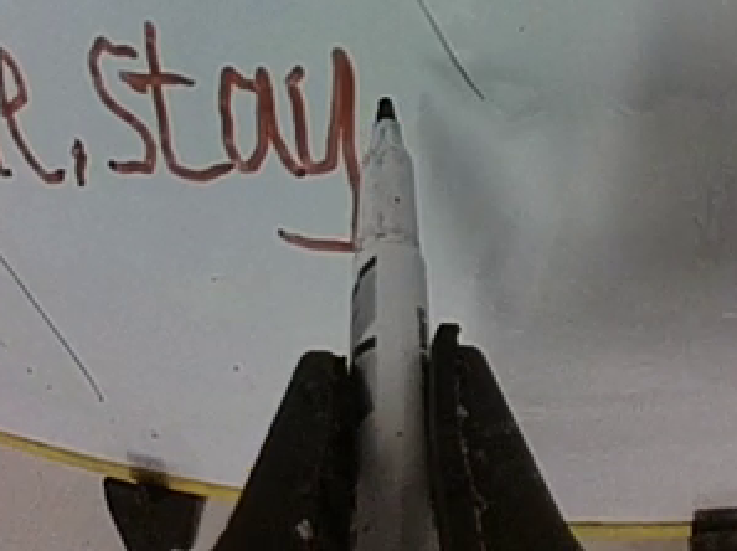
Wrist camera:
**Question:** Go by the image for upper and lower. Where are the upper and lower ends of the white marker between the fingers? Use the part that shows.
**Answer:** [382, 98] and [396, 550]

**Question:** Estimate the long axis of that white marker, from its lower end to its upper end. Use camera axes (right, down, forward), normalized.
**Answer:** (0.00, -0.58, 0.81)

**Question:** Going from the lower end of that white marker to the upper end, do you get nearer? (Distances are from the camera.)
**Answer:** No.

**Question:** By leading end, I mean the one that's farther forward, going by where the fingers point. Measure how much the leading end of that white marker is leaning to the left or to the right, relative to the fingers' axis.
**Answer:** 1° to the left.

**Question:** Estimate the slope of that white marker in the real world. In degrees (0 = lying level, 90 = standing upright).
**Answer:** 31°.

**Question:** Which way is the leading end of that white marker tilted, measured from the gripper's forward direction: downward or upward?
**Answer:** Downward.

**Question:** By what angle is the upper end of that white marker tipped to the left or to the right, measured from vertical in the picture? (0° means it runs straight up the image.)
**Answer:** 2° to the left.

